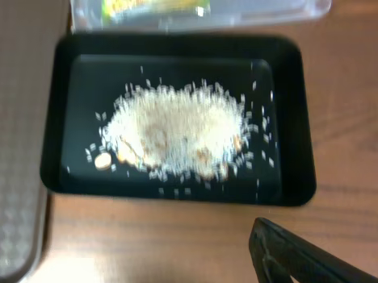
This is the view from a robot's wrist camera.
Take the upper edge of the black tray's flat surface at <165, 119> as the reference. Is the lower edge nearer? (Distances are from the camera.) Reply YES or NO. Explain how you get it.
Normal (right, down, forward): x=0.20, y=-0.23, z=-0.95
Result: YES

